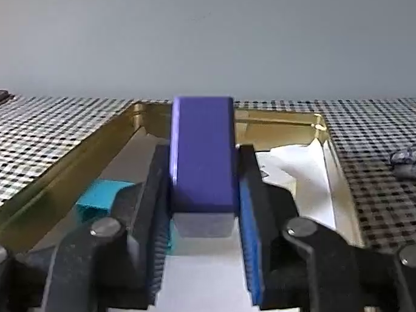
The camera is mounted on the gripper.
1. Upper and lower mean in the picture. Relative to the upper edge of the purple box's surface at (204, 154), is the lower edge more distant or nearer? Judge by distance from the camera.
nearer
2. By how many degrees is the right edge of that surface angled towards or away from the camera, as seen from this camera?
towards the camera by 2 deg
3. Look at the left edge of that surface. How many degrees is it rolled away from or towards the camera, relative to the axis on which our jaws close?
away from the camera by 3 deg
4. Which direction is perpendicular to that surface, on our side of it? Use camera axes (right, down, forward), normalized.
(-0.03, -0.35, -0.94)
